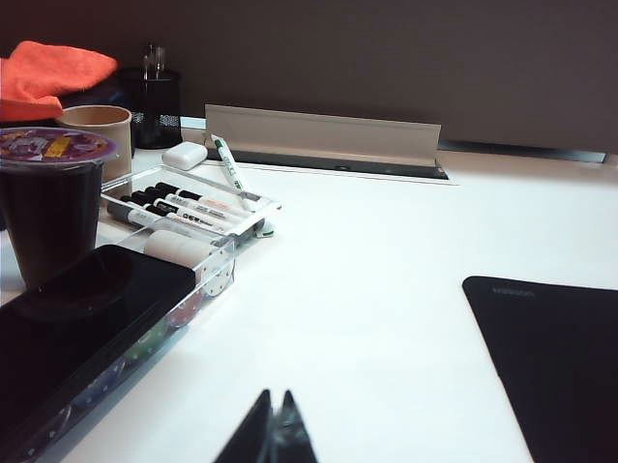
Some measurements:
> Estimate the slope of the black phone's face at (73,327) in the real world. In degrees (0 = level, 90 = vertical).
1 degree.
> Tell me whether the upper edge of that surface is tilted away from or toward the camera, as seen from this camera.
Away from the camera.
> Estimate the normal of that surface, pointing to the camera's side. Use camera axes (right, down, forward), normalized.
x=0.06, y=-0.86, z=-0.50
